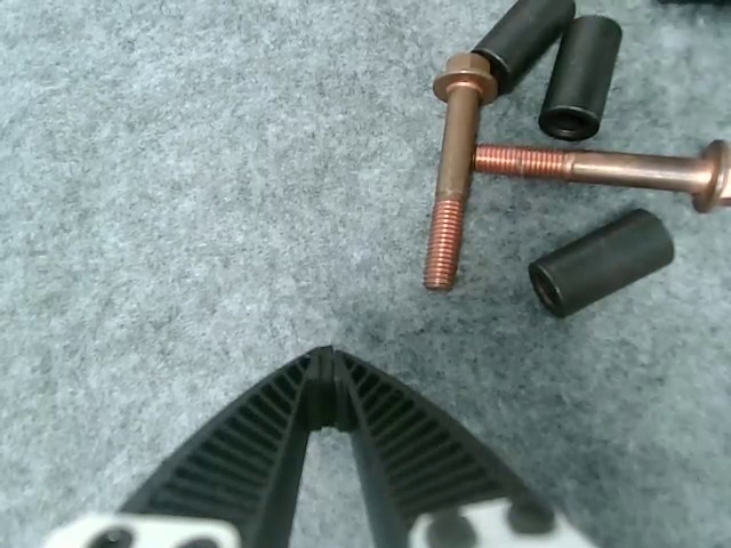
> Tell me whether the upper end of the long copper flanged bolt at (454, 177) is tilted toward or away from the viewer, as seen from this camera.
away from the viewer
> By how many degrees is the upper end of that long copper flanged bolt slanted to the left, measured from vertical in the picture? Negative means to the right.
-8
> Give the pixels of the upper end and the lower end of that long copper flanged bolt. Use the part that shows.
(471, 53) and (438, 290)
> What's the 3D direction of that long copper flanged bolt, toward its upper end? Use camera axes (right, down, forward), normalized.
[0.16, -0.98, 0.15]
